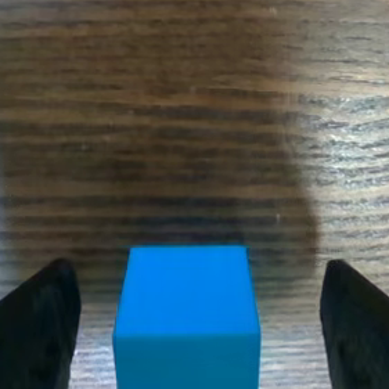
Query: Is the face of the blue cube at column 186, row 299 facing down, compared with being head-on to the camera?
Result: No
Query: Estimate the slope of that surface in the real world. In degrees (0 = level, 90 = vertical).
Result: 85 degrees
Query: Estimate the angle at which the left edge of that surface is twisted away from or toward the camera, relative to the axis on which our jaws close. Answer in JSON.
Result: {"direction": "toward", "degrees": 2}
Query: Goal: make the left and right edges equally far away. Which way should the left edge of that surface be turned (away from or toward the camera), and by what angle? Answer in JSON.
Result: {"turn": "toward", "degrees": 3}
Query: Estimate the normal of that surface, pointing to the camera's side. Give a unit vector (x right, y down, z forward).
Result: x=-0.02, y=-0.85, z=-0.53
